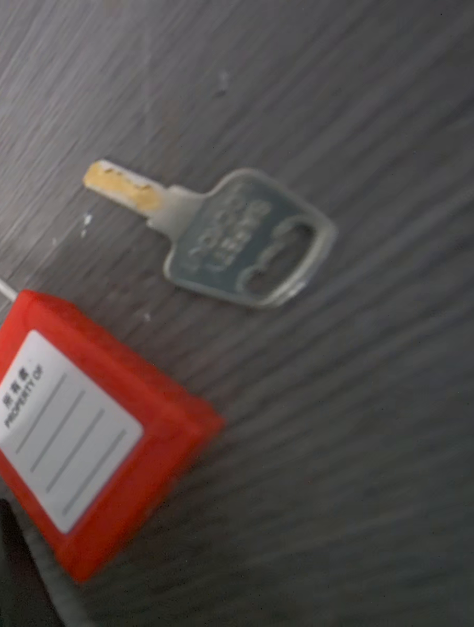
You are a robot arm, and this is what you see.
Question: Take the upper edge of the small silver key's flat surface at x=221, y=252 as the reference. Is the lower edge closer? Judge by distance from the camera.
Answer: Yep.

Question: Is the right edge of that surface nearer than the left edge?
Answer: Yep.

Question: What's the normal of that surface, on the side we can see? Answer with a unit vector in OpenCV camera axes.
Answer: [-0.13, -0.10, -0.99]

